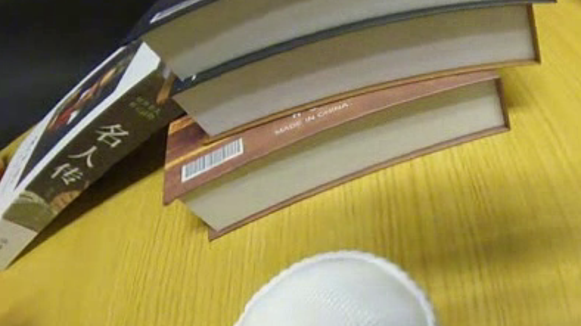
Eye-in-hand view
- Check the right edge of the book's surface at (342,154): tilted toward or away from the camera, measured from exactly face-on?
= Away from the camera
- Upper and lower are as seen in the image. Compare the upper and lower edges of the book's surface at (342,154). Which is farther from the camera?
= The lower edge
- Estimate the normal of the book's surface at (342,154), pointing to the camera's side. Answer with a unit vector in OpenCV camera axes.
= (0.12, 0.53, -0.84)
